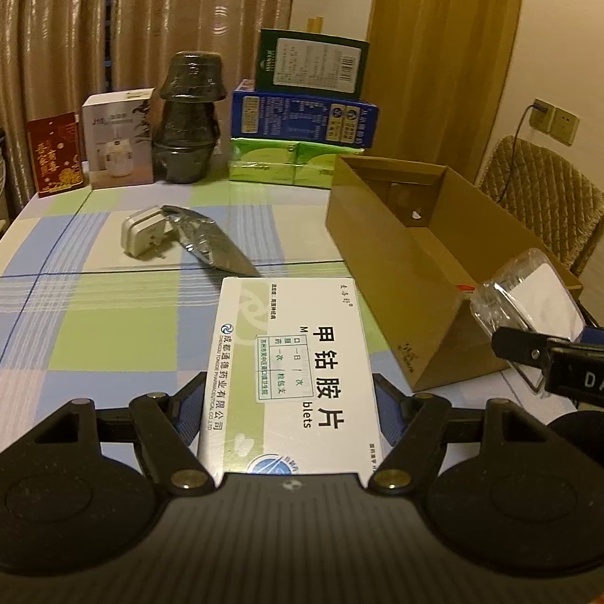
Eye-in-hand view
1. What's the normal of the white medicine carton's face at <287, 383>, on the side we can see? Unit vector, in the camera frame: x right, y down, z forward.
x=0.05, y=-0.68, z=-0.73
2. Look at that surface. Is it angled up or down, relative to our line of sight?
Up.
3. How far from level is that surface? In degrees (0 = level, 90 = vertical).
7 degrees.
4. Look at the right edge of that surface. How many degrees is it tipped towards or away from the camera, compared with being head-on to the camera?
Away by 1 degree.
